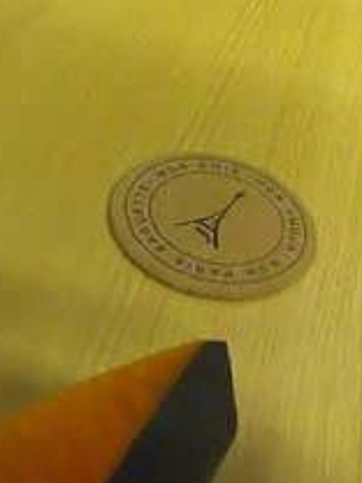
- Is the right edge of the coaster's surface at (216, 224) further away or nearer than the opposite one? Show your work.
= Normal (right, down, forward): x=0.17, y=-0.62, z=-0.77
Result: further away
